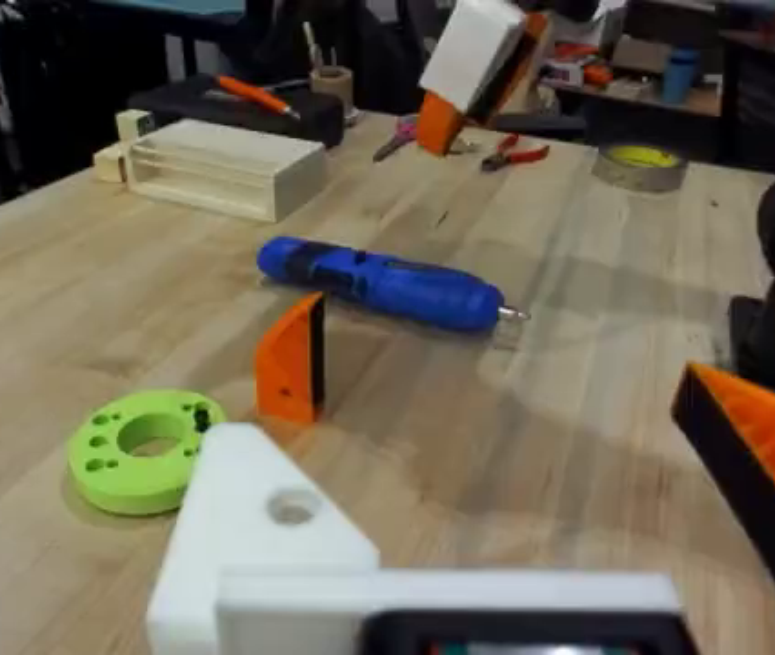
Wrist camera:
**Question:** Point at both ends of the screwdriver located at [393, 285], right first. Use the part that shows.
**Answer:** [527, 319] and [259, 251]

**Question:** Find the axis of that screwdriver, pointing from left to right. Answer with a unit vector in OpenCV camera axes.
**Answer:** x=0.90, y=0.25, z=-0.35

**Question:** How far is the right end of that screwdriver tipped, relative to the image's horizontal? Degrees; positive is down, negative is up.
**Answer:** 14

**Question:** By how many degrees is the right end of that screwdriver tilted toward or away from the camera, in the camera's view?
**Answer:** 22 degrees toward the camera

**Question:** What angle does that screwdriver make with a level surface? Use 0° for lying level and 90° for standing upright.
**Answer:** 1 degree

